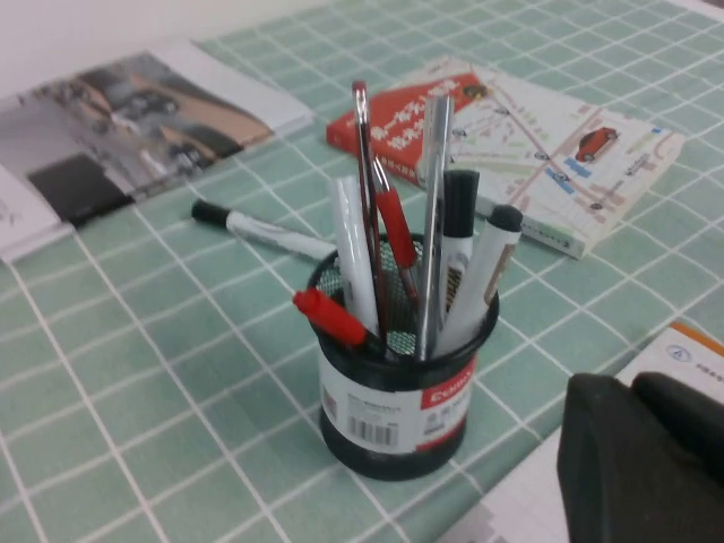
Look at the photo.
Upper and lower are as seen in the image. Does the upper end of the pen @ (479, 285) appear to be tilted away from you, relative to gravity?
yes
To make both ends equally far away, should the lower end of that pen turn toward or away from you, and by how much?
turn it toward me by 33°
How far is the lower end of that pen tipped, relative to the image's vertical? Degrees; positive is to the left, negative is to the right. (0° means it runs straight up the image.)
24
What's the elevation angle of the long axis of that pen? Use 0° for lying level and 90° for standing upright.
75°
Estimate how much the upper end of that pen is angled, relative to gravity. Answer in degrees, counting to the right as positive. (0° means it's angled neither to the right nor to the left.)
11
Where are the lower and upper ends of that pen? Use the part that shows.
(445, 360) and (514, 207)
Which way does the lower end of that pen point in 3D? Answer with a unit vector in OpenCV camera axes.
(-0.24, 0.78, 0.58)
